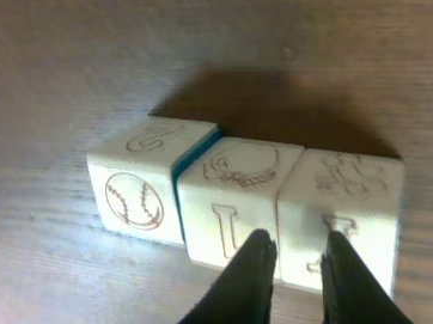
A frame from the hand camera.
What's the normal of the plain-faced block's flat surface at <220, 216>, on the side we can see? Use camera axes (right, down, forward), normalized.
x=-0.45, y=0.47, z=-0.76
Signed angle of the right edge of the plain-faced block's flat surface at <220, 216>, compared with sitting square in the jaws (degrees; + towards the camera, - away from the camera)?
16
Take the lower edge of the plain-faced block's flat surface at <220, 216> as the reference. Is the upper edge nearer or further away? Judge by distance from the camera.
Nearer.
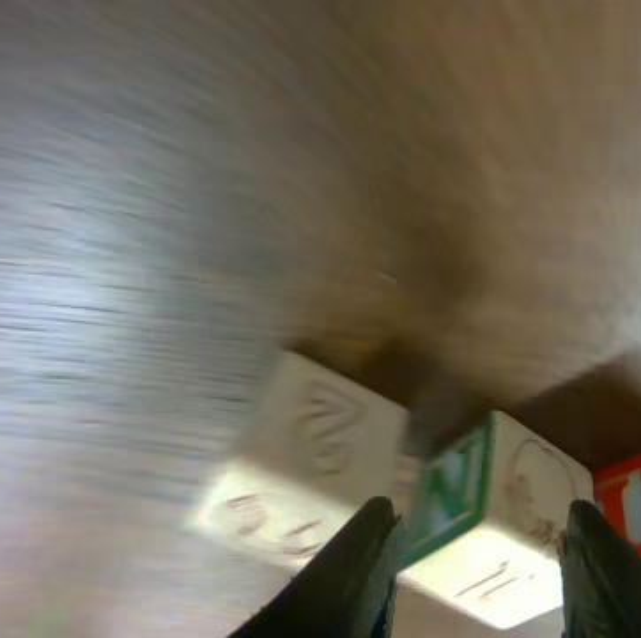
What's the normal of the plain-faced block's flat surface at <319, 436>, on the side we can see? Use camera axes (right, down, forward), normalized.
x=0.31, y=-0.63, z=-0.71
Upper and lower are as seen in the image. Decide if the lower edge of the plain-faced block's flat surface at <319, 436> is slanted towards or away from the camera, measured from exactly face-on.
Towards the camera.
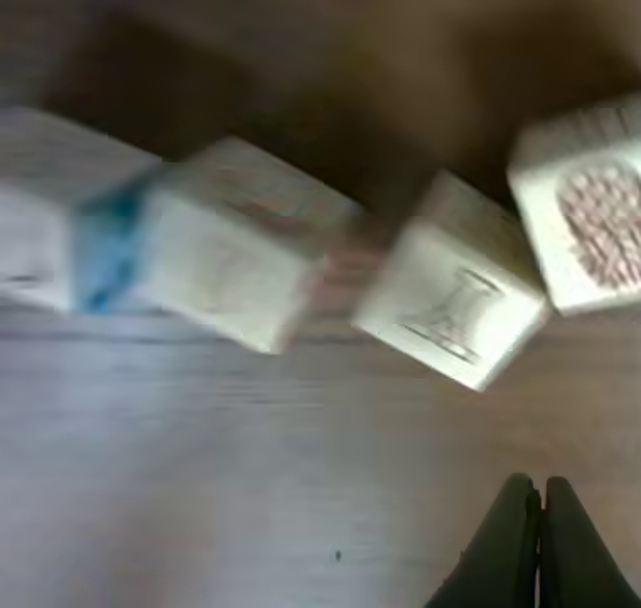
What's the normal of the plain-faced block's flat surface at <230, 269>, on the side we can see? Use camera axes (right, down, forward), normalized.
x=-0.38, y=0.49, z=-0.79
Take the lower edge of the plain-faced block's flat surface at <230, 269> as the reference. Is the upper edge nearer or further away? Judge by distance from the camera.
Nearer.
